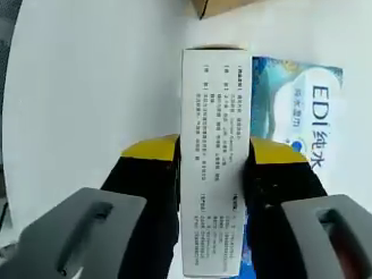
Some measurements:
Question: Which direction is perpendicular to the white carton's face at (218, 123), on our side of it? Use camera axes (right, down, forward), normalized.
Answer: [-0.06, 0.17, -0.98]

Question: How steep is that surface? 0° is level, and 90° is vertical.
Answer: 6 deg.

